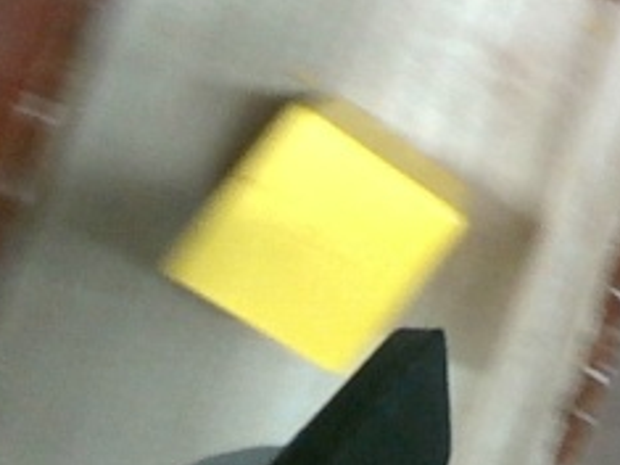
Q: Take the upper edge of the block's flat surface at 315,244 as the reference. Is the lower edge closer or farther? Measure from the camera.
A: farther
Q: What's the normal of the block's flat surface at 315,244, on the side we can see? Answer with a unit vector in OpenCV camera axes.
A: (-0.23, 0.36, -0.90)
